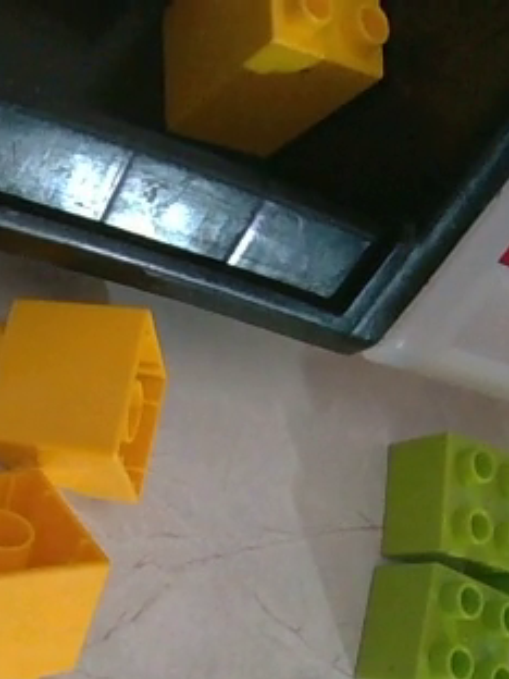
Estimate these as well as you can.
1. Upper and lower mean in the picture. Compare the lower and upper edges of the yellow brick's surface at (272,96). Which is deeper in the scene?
lower
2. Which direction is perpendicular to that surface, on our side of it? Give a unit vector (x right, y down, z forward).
x=0.03, y=0.95, z=-0.32
